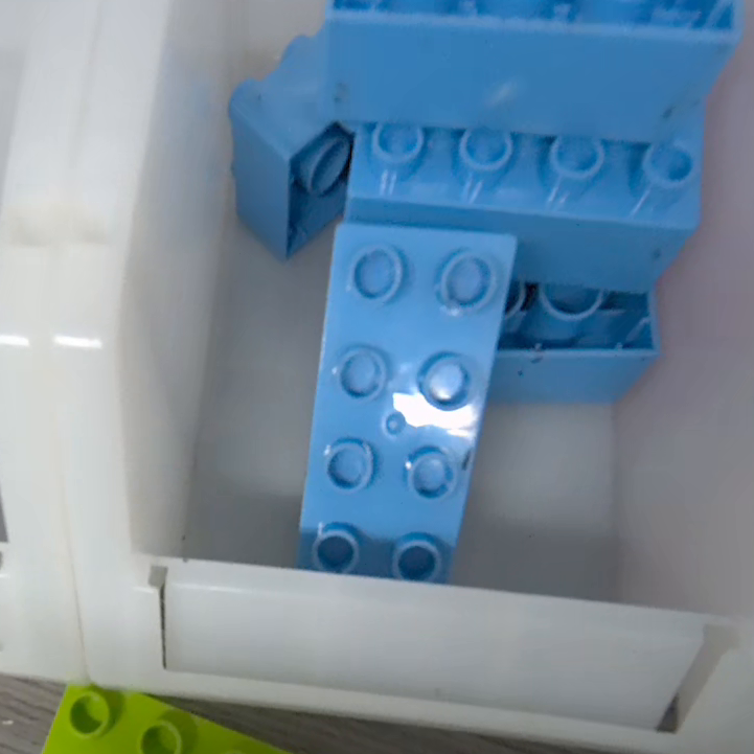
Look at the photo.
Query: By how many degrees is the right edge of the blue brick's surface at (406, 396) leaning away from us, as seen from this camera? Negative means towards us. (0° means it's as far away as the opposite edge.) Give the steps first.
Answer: Normal (right, down, forward): (0.02, 0.02, -1.00)
Result: 4
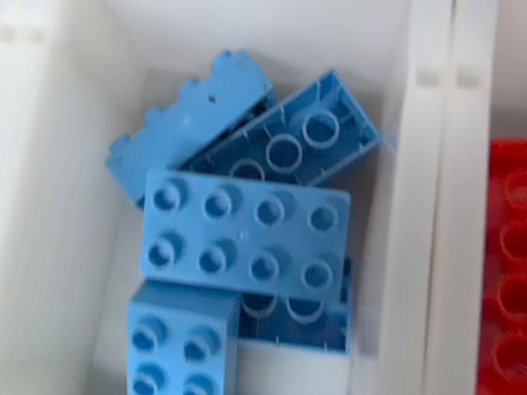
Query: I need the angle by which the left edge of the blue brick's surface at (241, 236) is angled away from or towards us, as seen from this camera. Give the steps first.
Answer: Normal (right, down, forward): (-0.08, 0.04, -1.00)
Result: 7° away from us.
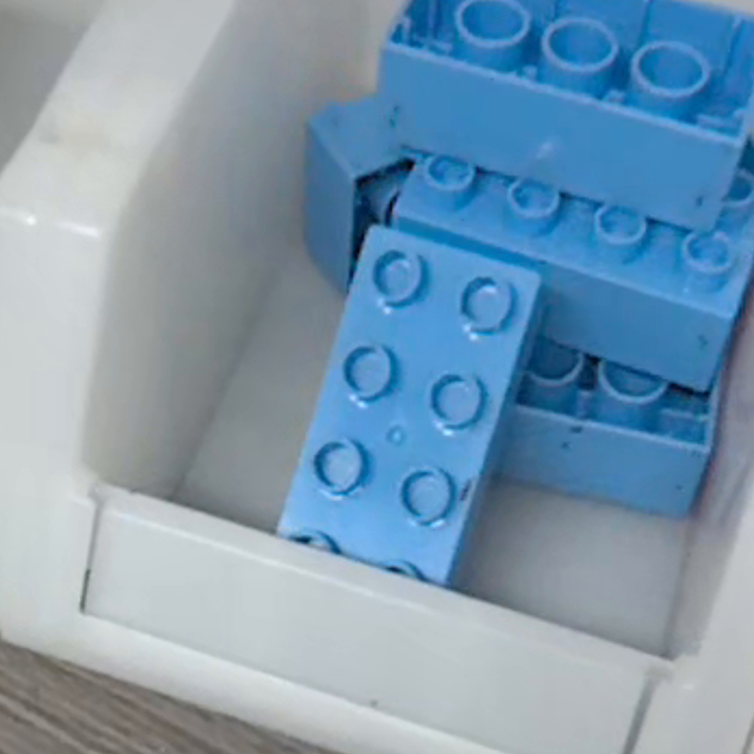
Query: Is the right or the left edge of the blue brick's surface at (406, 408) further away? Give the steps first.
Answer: Normal (right, down, forward): (-0.17, -0.22, -0.96)
Result: The left edge.
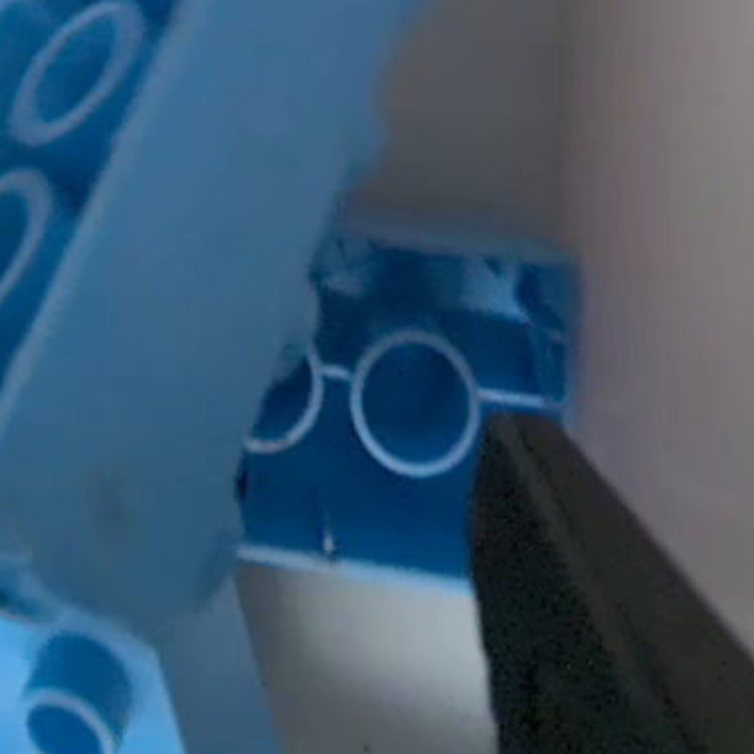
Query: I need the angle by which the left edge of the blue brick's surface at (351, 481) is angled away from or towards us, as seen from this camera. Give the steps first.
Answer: Normal (right, down, forward): (0.08, 0.21, -0.97)
Result: 4° towards us.
